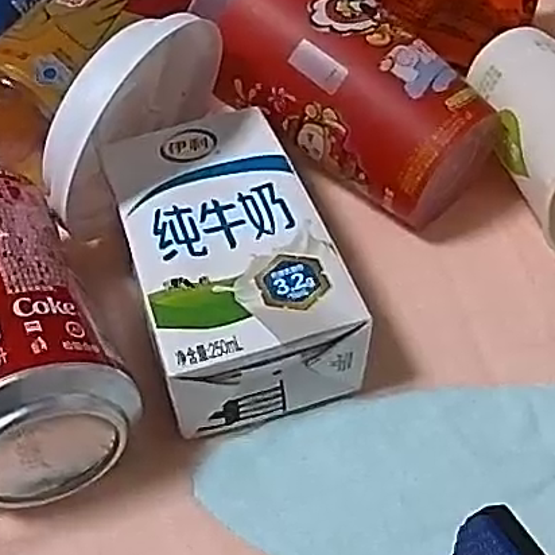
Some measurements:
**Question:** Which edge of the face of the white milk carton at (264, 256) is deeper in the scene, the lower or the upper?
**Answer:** upper

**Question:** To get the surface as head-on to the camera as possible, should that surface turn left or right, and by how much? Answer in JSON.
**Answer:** {"turn": "right", "degrees": 3}

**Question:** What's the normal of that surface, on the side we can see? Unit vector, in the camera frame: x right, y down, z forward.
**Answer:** [-0.02, -0.63, -0.77]

